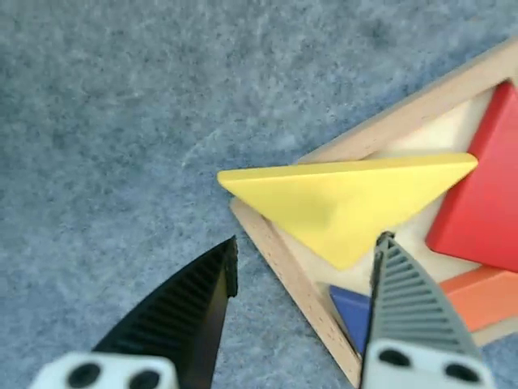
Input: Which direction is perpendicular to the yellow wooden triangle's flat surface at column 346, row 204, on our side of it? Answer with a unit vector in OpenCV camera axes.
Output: [0.06, 0.56, -0.83]
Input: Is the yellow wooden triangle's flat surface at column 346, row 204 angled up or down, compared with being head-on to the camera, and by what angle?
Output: down by 37°
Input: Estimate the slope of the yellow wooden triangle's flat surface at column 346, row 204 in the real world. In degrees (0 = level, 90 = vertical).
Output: 13°
